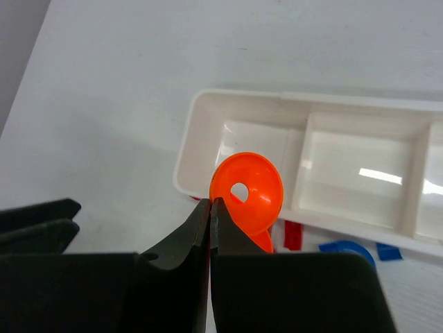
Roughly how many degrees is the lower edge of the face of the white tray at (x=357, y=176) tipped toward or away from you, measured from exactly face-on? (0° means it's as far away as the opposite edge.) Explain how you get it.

Normal (right, down, forward): (-0.40, -0.15, -0.91)
Result: 6 degrees toward

